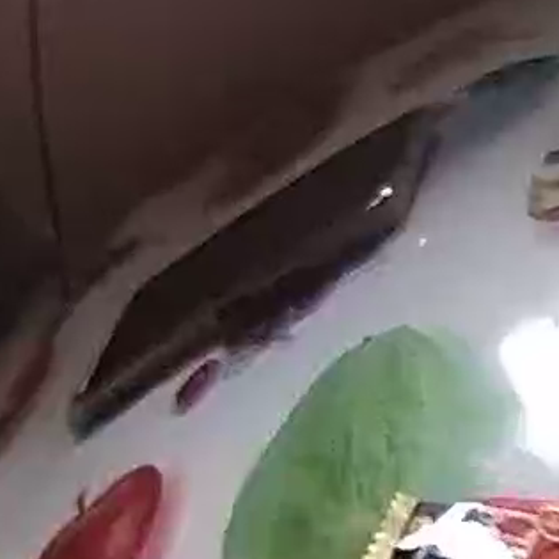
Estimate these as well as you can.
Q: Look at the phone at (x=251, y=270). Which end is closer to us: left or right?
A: The right end
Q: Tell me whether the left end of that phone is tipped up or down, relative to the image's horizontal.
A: Down
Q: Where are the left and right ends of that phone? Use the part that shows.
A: (x=65, y=418) and (x=450, y=138)
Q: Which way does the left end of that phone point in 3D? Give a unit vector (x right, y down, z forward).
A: (-0.74, 0.49, 0.46)
